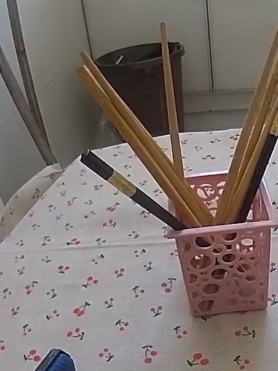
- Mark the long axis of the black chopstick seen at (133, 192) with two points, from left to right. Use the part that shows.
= (82, 153) and (184, 231)
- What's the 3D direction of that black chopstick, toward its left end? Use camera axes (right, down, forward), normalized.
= x=-0.70, y=-0.54, z=-0.47
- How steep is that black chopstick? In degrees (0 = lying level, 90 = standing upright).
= 56°
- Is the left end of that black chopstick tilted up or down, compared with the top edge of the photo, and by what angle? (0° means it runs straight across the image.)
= 37° up
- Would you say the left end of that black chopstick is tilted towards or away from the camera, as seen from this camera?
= towards the camera
